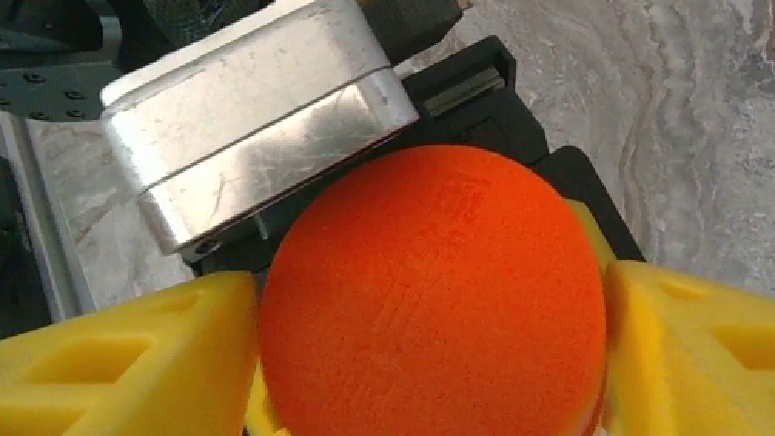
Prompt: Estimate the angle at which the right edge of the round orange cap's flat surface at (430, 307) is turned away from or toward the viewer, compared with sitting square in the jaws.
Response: Toward the viewer by 3°

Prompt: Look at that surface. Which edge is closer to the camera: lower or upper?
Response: The lower edge

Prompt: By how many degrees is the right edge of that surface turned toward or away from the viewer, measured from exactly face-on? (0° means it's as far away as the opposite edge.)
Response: Toward the viewer by 4°

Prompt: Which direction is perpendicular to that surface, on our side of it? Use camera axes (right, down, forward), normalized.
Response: x=-0.13, y=-0.29, z=-0.95

